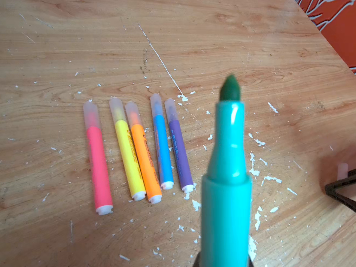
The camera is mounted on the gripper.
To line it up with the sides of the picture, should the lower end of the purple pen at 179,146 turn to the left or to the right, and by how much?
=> Turn it 12° left.
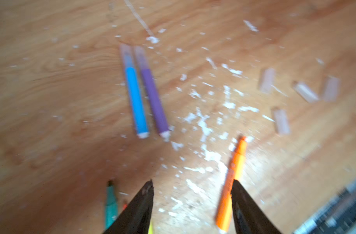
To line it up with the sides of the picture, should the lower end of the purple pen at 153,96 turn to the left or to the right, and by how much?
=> Turn it 17° left.
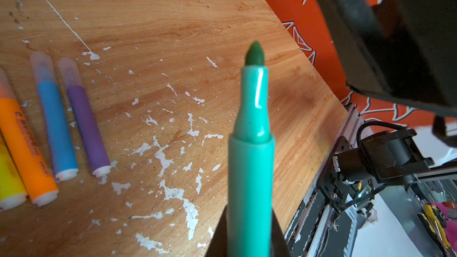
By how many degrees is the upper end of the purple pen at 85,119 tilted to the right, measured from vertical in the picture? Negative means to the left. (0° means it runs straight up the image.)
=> -18
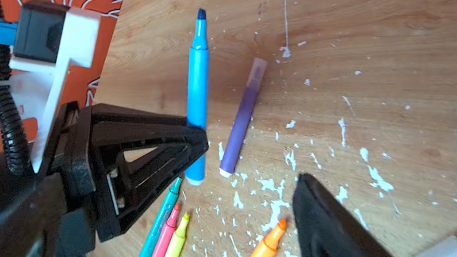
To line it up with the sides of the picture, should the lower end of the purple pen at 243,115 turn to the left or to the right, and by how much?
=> Turn it 18° right.
